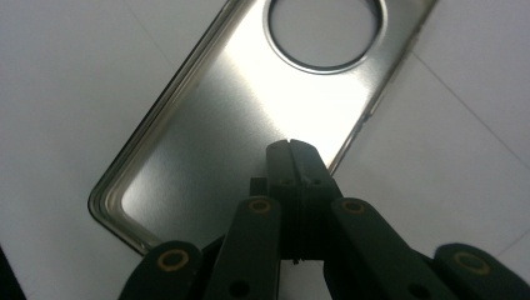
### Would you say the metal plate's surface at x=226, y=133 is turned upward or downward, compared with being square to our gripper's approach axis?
up

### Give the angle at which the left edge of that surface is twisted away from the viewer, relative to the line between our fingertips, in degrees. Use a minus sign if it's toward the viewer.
4

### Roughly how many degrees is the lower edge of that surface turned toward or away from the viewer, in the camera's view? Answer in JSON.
{"direction": "toward", "degrees": 13}

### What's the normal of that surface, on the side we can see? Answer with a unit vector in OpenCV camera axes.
x=-0.06, y=-0.17, z=-0.98

